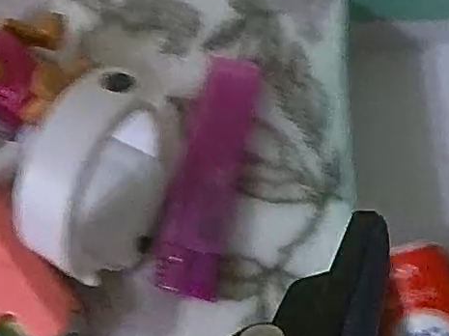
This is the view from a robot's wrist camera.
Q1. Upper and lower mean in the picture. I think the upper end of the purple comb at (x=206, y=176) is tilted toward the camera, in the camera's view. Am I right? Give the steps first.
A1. Ends: upper (x=239, y=59); lower (x=179, y=294)
Axis, lower to upper (right, down, forward): (0.25, -0.92, 0.29)
Result: no

